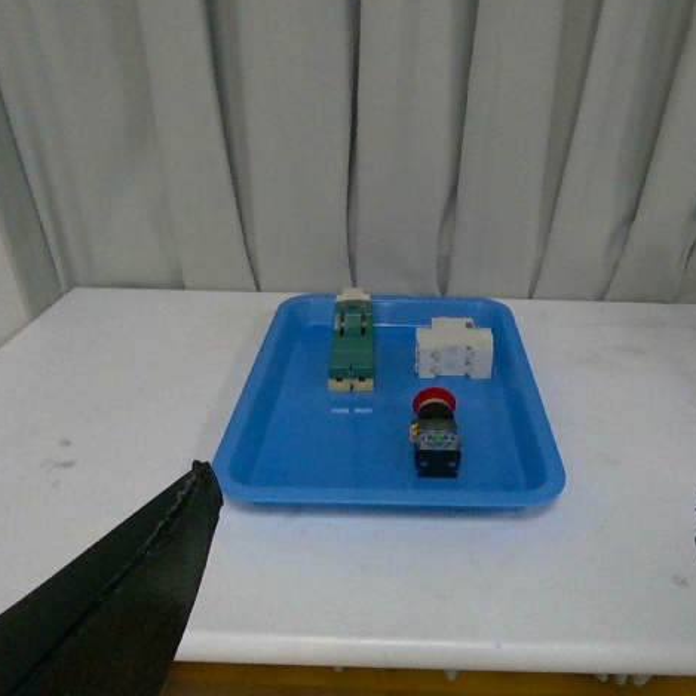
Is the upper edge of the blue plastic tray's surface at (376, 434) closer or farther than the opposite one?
Farther.
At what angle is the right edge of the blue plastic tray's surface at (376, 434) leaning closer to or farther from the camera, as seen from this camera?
Closer to the camera by 1 degree.
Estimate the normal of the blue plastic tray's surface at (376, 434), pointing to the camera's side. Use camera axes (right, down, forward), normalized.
[-0.04, -0.85, -0.52]
